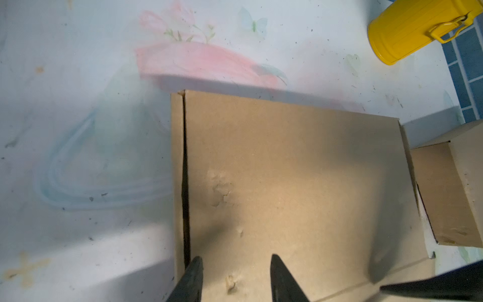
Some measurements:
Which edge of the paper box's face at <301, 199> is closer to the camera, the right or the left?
The left edge.
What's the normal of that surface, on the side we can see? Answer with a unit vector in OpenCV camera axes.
[0.38, -0.21, -0.90]
